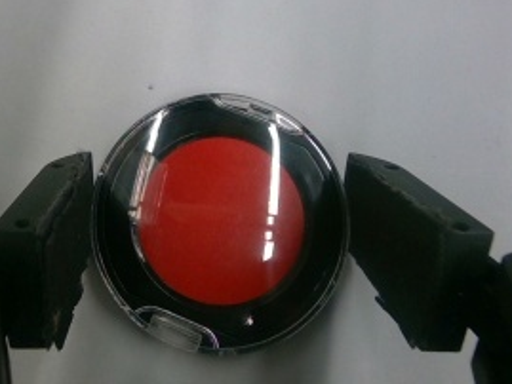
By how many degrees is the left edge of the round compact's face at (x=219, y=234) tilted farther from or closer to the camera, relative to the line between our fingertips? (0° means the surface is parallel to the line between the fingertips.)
0°
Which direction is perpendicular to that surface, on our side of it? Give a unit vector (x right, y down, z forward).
x=0.18, y=-0.16, z=-0.97
